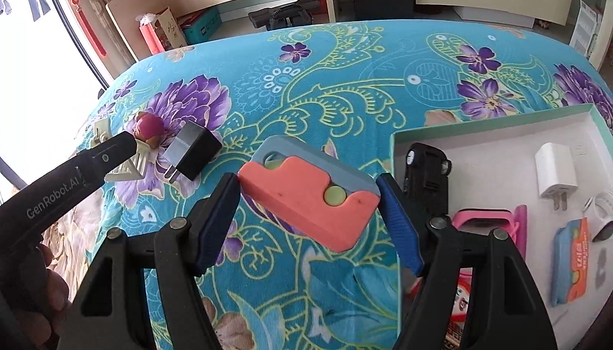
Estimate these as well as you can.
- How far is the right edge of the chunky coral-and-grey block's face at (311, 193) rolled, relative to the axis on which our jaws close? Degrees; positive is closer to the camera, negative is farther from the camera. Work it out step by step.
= Normal (right, down, forward): [-0.13, -0.42, -0.90]
Line between the fingertips: [1.00, 0.00, 0.01]
Result: 8
